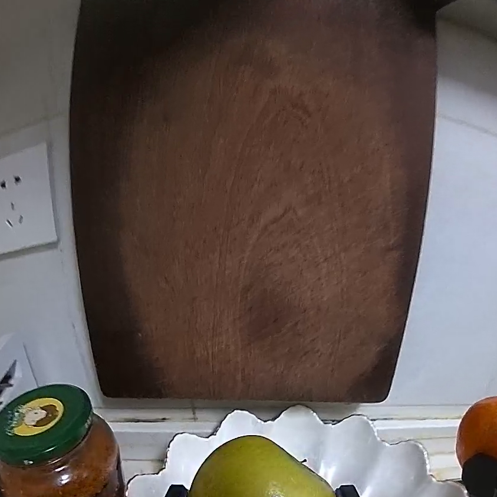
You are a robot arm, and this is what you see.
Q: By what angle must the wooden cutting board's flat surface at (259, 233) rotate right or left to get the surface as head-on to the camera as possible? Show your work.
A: Normal (right, down, forward): x=-0.01, y=0.20, z=-0.98
Result: turn it 1 deg left
